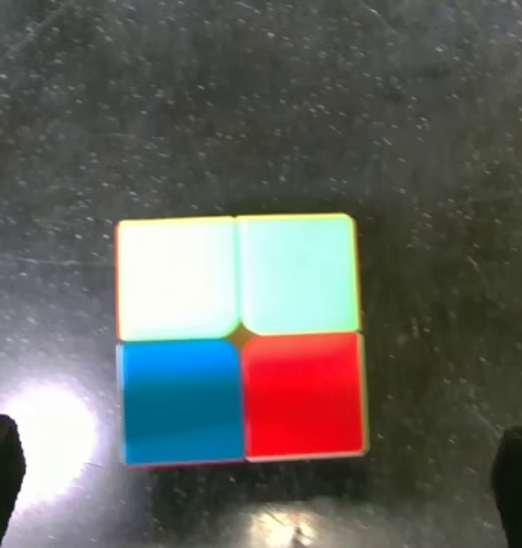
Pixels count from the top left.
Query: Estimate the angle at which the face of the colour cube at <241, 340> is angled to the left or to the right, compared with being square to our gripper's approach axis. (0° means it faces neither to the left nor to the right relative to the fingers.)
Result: to the right by 2 degrees
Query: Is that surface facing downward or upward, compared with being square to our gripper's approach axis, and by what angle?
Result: upward by 30 degrees
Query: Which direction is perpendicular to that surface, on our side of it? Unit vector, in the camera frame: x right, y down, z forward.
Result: (0.03, -0.04, -1.00)
